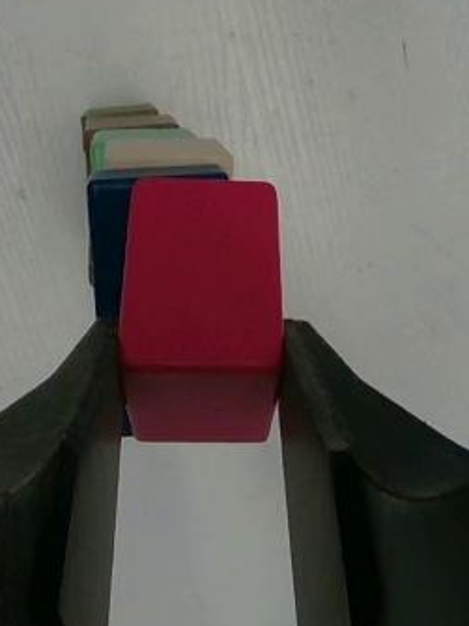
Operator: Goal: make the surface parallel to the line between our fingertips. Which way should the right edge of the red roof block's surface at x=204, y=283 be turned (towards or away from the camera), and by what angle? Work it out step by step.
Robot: Normal (right, down, forward): (0.09, -0.38, -0.92)
Line between the fingertips: (1.00, 0.00, 0.02)
Result: Turn it towards the camera by 4°.
